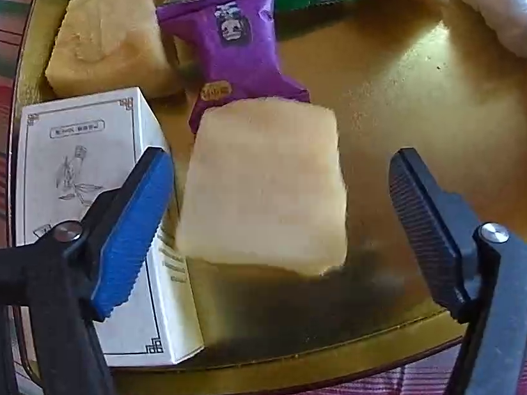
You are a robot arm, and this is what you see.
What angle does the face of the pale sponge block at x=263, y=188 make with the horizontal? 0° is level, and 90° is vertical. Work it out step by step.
Normal (right, down, forward): (-0.07, -0.22, -0.97)
Up: (-0.03, -0.21, -0.98)
Result: 3°
